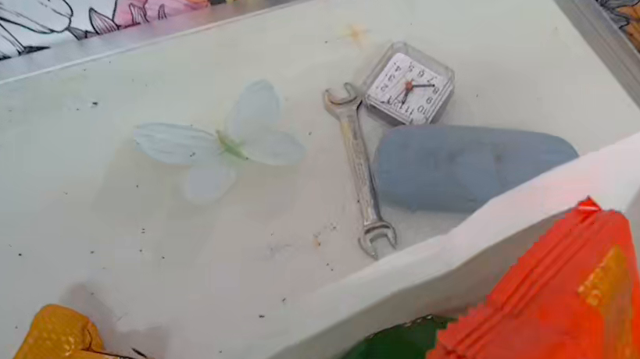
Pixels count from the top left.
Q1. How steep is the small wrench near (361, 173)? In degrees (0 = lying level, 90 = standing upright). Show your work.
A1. Ends: upper (339, 84); lower (382, 257)
Axis, lower to upper (right, down, forward): x=-0.15, y=-0.80, z=0.58
Up: x=-0.13, y=-0.55, z=-0.82
Result: 1 degree

